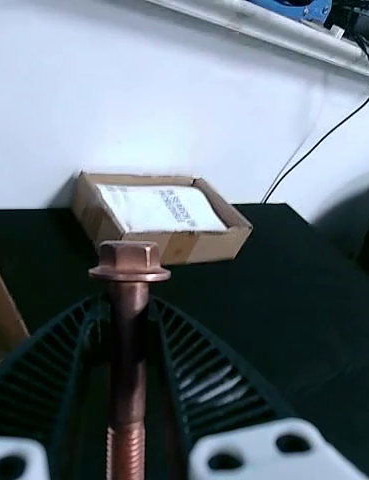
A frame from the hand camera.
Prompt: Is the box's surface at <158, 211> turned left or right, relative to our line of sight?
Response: Right.

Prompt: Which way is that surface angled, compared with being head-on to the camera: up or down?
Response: Up.

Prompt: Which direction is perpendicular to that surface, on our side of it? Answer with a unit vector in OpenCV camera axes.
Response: [0.40, -0.76, -0.51]

